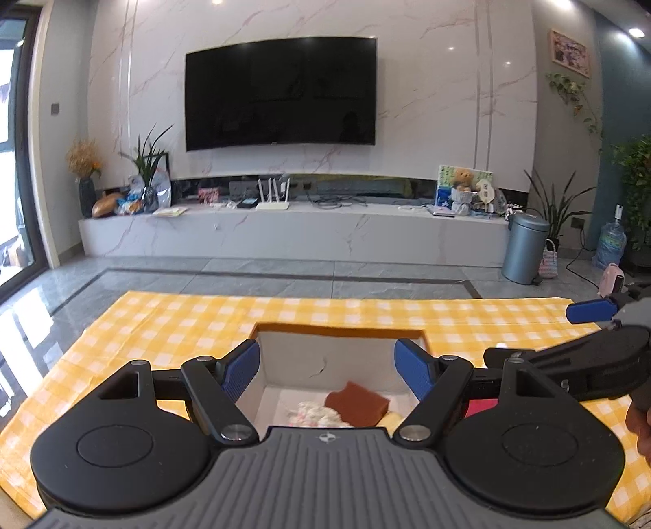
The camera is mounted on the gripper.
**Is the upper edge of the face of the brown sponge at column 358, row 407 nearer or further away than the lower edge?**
Further away.

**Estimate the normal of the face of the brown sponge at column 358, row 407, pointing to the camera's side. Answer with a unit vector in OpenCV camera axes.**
(0.02, -0.93, -0.37)

